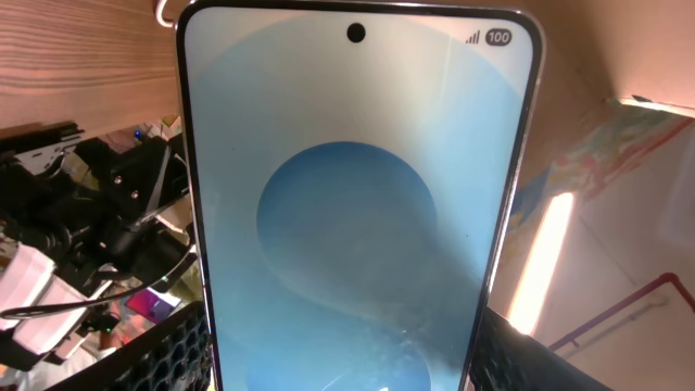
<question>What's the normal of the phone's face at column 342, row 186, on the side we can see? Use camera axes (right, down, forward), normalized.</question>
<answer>(-0.03, 0.34, -0.94)</answer>
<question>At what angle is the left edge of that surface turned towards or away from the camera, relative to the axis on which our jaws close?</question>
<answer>2 degrees away from the camera</answer>
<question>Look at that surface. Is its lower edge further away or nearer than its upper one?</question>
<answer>Further away</answer>
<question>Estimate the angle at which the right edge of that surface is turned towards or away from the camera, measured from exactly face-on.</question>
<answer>3 degrees towards the camera</answer>
